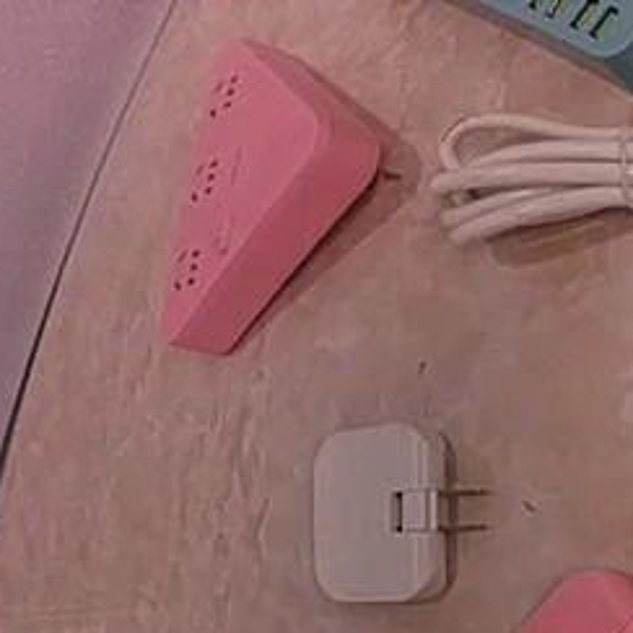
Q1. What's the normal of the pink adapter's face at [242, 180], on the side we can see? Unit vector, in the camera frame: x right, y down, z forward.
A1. [-0.82, -0.20, -0.53]

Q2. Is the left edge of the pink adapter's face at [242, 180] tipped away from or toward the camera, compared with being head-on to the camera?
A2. away

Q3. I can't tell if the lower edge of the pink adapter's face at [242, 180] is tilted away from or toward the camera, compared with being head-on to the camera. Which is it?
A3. toward

